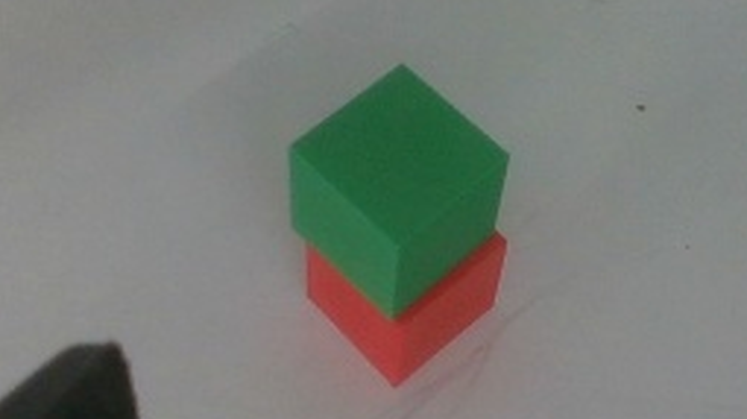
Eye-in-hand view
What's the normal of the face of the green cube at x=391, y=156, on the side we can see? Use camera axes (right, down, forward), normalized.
x=0.05, y=-0.40, z=-0.91

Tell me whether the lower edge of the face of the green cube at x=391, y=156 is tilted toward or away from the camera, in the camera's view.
toward

